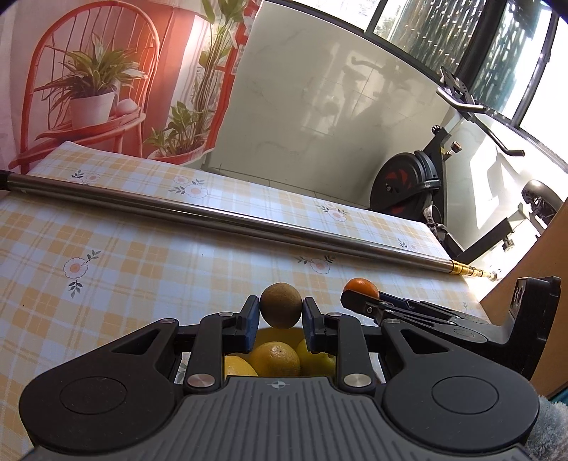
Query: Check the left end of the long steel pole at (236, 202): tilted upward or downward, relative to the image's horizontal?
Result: Upward.
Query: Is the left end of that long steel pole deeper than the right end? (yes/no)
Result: No.
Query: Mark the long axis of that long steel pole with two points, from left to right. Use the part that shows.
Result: (11, 161) and (463, 260)
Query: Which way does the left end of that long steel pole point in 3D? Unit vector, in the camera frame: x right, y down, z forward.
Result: (-0.94, -0.20, -0.28)
